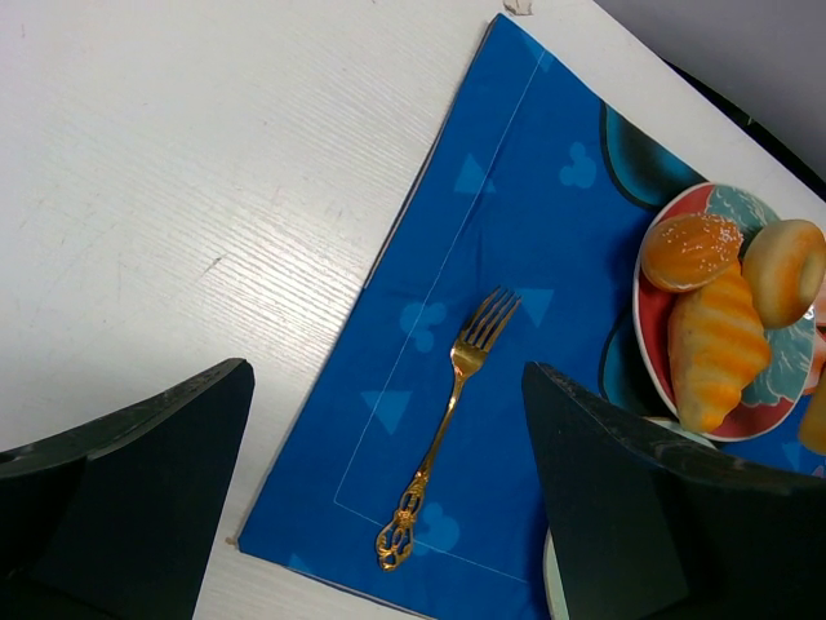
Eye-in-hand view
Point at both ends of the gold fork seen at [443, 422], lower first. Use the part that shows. [384, 569] and [497, 286]
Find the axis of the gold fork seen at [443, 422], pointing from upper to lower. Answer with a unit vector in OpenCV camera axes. x=-0.39, y=0.90, z=-0.19
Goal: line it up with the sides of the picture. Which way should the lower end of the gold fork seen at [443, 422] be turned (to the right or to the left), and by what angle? Turn it to the right by 22 degrees
